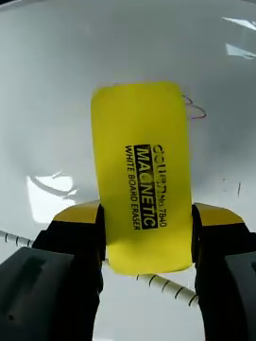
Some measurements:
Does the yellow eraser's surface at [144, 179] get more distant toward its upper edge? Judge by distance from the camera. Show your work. Normal (right, down, forward): [-0.09, 0.16, -0.98]
Result: No.
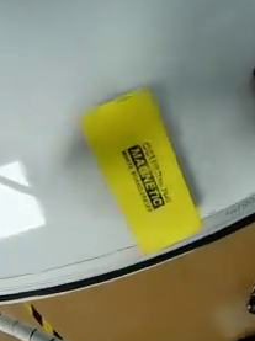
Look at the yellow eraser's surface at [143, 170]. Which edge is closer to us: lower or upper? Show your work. Normal (right, down, forward): [0.08, 0.22, -0.97]
Result: Upper.
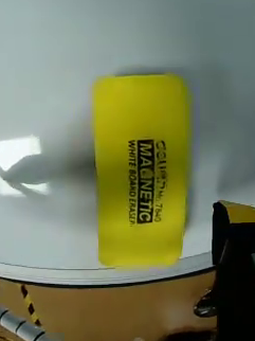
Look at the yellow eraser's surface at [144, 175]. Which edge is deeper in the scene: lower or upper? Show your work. Normal (right, down, forward): [0.04, 0.23, -0.97]
Result: Lower.
